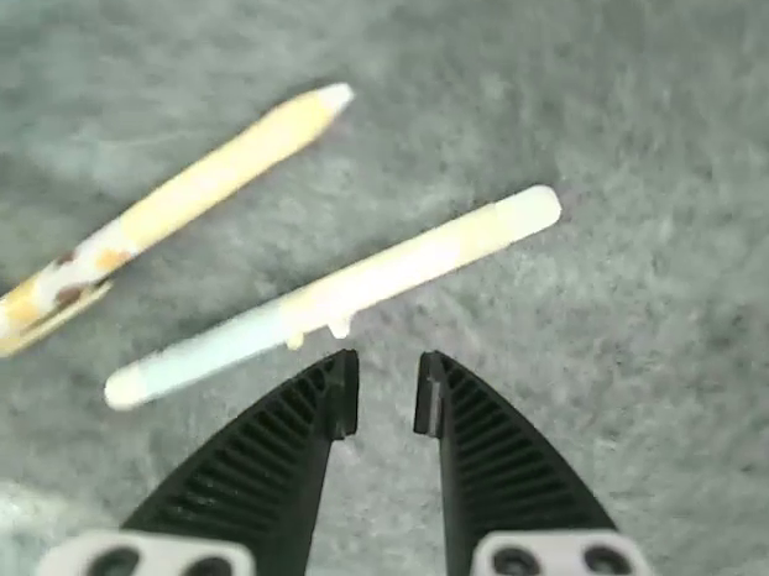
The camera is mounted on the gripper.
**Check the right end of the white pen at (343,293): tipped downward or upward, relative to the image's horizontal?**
up

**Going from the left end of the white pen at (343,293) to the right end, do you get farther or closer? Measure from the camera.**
closer

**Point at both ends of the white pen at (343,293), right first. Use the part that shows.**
(557,198) and (105,399)

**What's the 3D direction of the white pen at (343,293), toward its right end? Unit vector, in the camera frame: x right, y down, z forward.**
[0.89, -0.39, -0.24]

